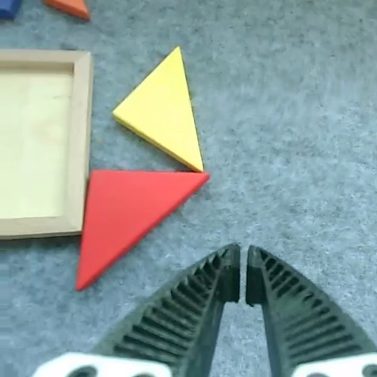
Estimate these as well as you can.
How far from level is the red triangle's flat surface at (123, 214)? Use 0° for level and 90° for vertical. 1°
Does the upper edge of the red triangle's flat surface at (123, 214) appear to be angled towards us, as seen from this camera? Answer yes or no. no
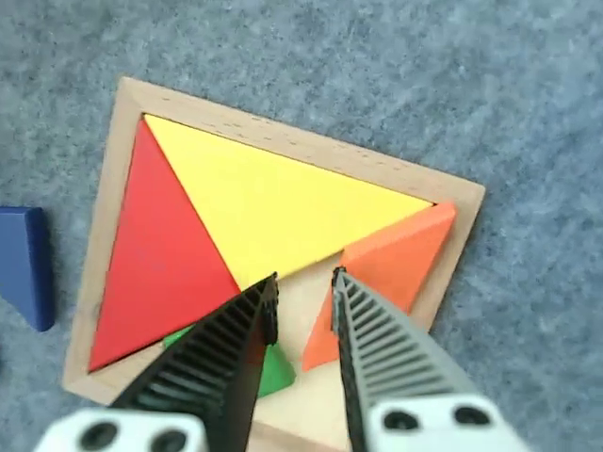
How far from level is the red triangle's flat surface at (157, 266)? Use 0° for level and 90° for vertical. 1°
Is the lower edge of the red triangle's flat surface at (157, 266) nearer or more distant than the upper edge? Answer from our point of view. more distant
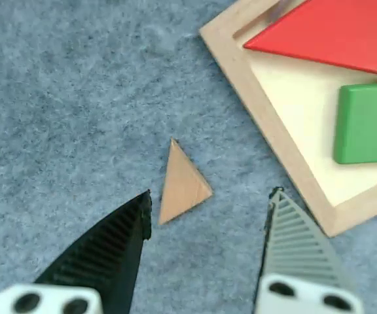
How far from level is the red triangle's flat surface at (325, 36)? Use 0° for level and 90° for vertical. 1°
